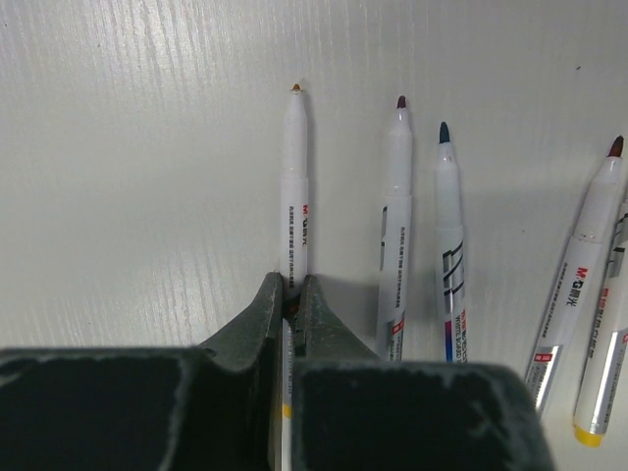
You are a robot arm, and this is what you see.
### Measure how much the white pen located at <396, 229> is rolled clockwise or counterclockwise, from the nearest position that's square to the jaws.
CW by 1°.

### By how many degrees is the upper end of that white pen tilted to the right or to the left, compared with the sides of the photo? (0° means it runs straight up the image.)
Right by 3°.

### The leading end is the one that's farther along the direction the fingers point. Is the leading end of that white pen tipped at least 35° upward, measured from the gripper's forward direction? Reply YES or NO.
YES

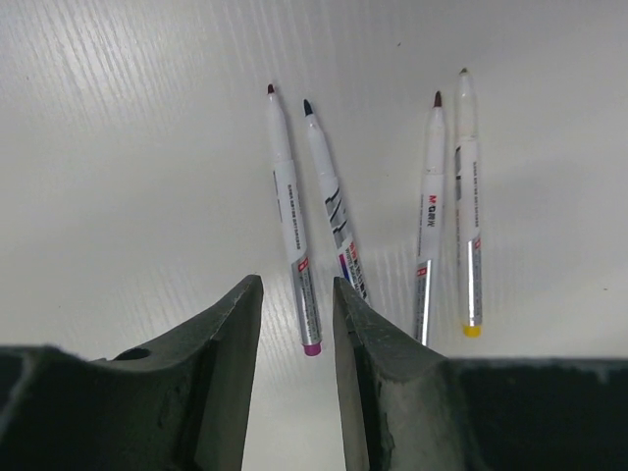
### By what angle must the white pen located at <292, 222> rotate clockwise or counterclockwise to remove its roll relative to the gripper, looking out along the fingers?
Turn it CW by 9°.

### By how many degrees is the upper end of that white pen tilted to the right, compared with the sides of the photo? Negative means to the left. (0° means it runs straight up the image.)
-9

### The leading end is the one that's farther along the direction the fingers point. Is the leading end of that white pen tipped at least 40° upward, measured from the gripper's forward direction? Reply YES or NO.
YES

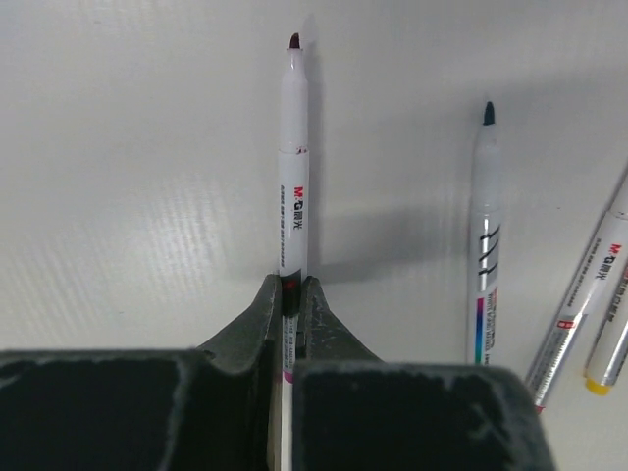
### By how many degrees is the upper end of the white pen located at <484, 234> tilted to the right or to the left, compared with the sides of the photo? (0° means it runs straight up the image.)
Right by 2°.

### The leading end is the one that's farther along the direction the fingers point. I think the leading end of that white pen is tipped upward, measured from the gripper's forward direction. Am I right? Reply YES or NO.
YES

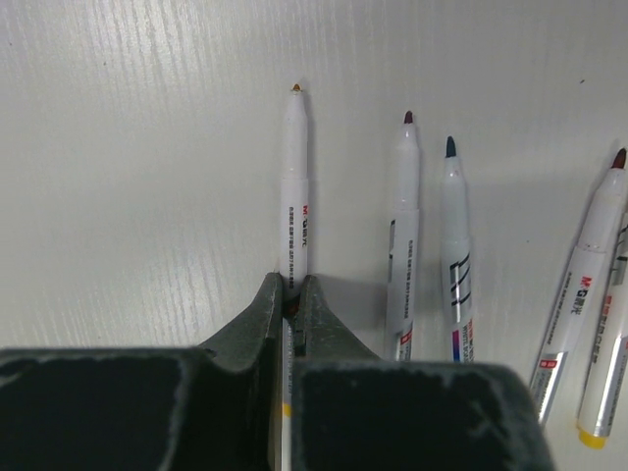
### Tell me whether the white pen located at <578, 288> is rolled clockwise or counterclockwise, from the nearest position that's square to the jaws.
CW.

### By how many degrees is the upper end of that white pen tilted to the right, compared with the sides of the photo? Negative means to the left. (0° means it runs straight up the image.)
19

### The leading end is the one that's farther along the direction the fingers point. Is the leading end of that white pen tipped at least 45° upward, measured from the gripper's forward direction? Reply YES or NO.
YES

